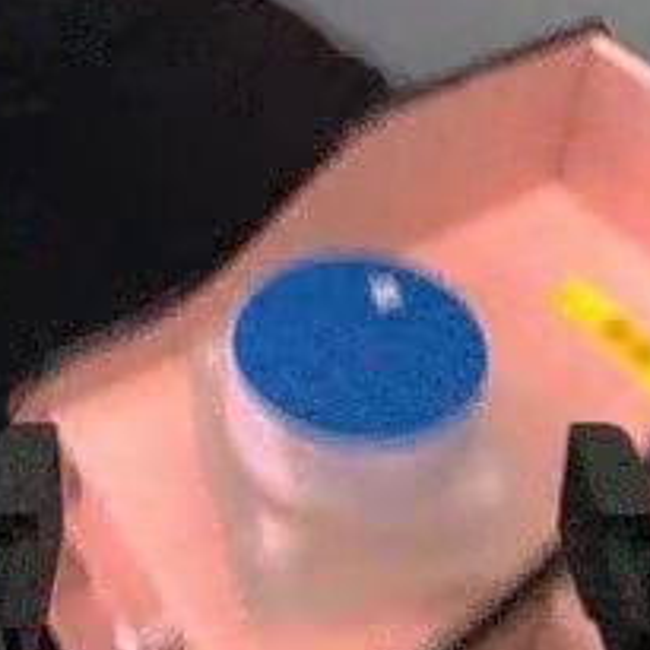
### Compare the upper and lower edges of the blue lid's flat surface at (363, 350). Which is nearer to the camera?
Lower.

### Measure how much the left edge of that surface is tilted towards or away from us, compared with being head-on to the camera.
4 degrees towards.

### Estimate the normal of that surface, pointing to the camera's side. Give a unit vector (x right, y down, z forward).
(0.03, -0.71, -0.71)

